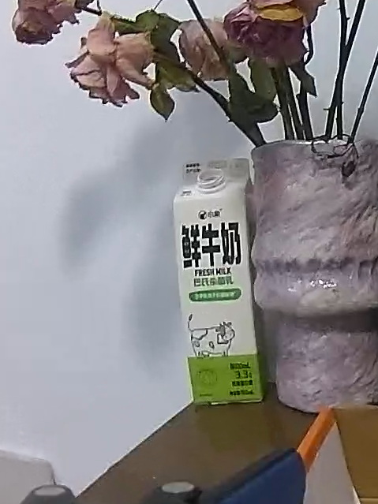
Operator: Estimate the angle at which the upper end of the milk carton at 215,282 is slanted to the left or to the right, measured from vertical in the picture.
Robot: To the left by 6°
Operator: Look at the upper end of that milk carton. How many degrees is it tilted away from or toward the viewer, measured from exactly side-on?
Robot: Toward the viewer by 6°
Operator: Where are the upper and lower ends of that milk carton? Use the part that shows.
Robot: 207,161 and 231,404
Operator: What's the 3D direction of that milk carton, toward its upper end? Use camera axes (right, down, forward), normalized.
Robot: [-0.10, -0.99, -0.05]
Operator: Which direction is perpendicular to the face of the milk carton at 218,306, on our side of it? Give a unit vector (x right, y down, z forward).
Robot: [-0.27, 0.08, -0.96]
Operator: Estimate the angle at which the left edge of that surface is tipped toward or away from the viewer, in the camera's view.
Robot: Away from the viewer by 13°
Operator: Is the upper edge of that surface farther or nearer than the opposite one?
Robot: Nearer
